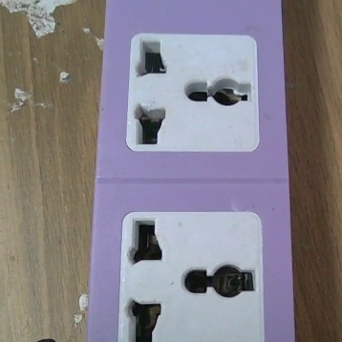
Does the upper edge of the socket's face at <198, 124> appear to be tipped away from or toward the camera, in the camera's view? Away.
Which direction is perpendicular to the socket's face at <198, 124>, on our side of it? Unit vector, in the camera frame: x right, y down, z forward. x=-0.10, y=-0.33, z=-0.94
